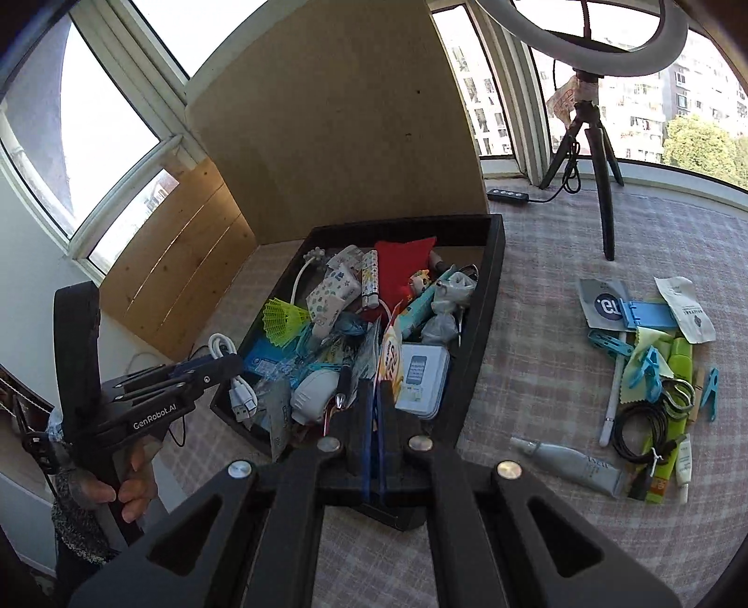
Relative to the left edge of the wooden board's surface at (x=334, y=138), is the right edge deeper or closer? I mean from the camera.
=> Closer
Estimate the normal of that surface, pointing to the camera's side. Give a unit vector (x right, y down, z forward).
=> (-0.46, 0.67, -0.58)
